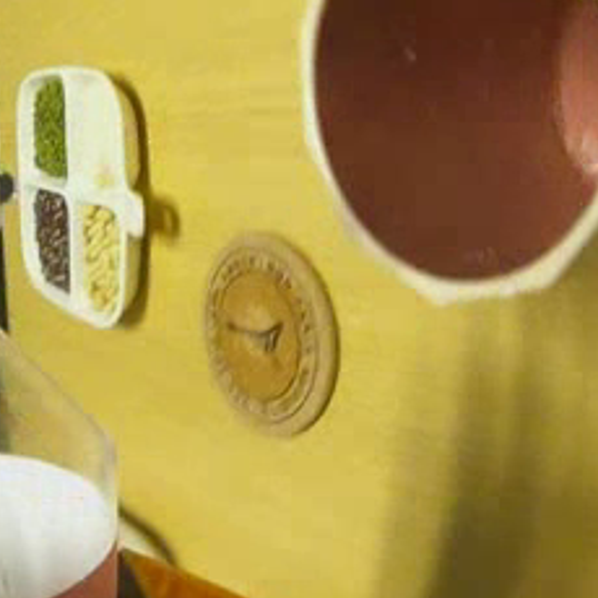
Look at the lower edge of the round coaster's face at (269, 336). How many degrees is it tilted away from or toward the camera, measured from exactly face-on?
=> Away from the camera by 5 degrees
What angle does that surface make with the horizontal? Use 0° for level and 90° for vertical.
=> 2 degrees
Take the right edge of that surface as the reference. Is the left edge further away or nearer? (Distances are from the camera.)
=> Further away
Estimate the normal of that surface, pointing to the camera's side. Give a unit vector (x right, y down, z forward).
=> x=-0.76, y=0.03, z=-0.65
